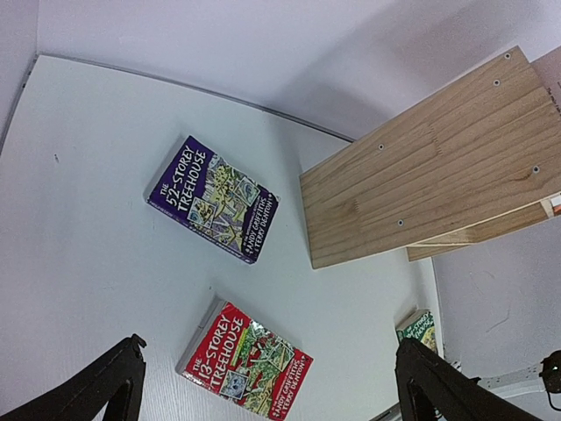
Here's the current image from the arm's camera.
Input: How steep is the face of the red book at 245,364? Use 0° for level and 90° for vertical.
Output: 2 deg
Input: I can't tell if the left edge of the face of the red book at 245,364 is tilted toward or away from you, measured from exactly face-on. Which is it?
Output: toward
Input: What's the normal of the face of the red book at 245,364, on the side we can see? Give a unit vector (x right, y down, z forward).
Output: (0.58, -0.28, -0.76)
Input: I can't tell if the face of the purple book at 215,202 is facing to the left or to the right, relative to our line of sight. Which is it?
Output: right
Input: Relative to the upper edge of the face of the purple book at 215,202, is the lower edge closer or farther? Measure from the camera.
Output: closer
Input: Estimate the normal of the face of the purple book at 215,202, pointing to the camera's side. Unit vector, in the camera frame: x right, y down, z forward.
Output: (0.58, -0.28, -0.76)
